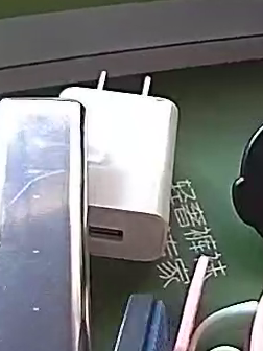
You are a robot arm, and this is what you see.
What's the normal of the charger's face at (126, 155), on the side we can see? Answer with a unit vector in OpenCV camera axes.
[0.11, -0.63, -0.77]
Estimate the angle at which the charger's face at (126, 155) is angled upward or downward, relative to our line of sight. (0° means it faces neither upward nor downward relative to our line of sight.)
Upward by 41°.
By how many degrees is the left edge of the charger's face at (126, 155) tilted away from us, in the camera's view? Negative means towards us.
-8
